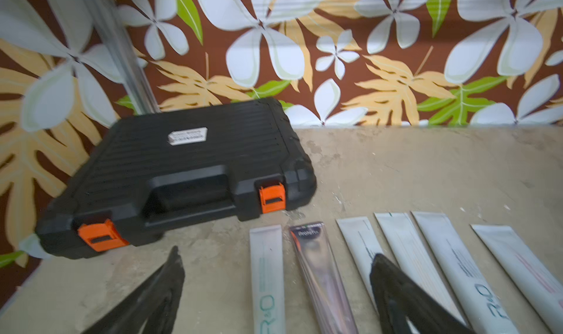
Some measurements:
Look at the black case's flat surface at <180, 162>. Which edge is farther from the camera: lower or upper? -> Upper
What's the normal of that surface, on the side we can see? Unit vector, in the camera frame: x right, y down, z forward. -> (-0.03, -0.74, -0.67)
